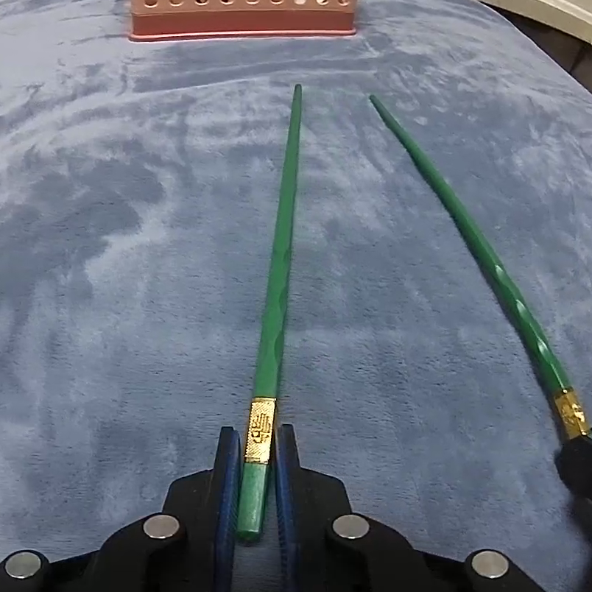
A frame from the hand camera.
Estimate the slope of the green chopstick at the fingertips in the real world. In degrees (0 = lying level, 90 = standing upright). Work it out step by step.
Ends: lower (247, 540); upper (298, 85)
Axis, upper to lower (right, down, forward): (-0.06, 0.78, -0.63)
Up: (0.14, -0.58, -0.80)
Result: 3°
